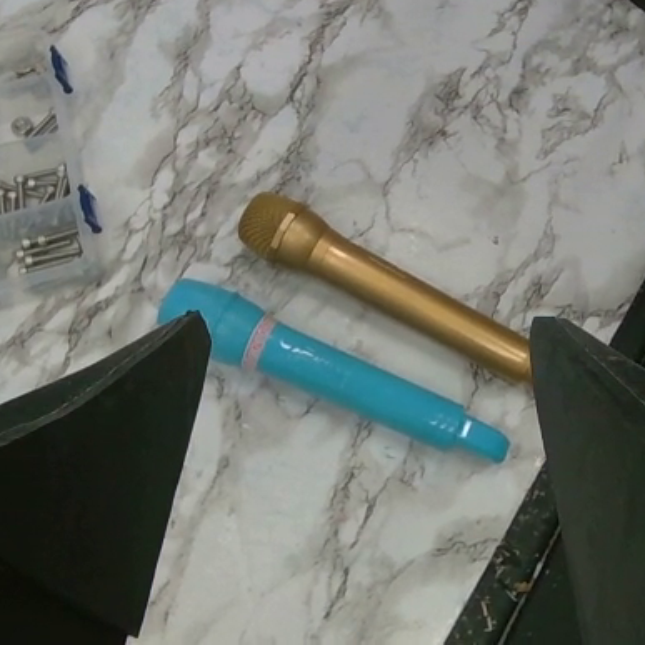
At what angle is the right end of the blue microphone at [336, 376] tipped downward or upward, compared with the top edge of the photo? 24 degrees downward.
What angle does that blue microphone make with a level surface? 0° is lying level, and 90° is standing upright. 5 degrees.
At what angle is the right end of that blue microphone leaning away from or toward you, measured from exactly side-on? 1 degree toward me.
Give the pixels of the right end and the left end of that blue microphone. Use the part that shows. [507, 453] and [164, 299]
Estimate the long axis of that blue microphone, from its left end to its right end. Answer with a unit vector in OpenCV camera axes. x=0.91, y=0.41, z=-0.06
